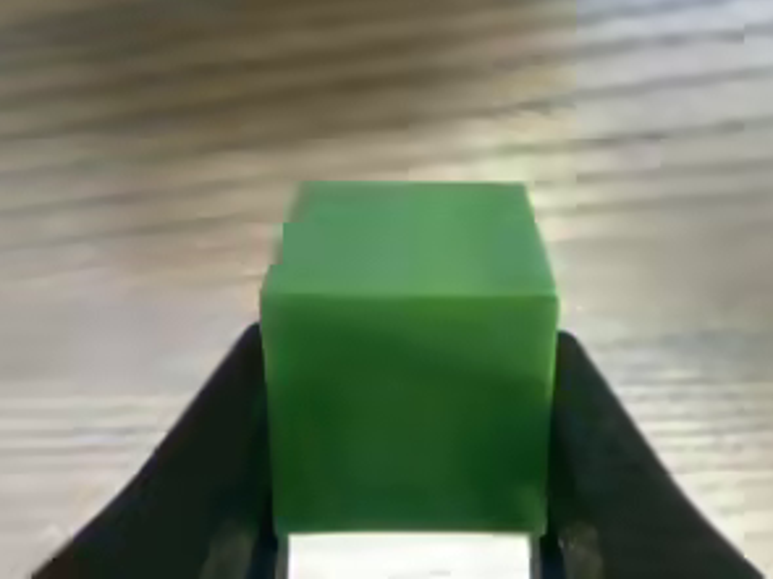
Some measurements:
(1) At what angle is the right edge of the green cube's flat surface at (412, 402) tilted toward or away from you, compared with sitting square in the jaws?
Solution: 1° away from me
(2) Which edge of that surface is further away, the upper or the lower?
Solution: the lower edge
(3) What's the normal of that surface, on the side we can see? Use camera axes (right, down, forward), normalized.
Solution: x=-0.02, y=0.41, z=-0.91
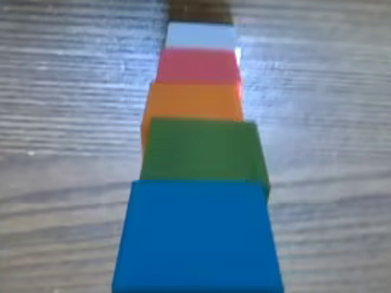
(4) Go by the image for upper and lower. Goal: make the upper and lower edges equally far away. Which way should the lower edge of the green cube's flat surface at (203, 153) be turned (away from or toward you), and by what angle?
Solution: turn it 55° away from me
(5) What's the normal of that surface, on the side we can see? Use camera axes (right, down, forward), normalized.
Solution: x=0.05, y=-0.82, z=-0.57
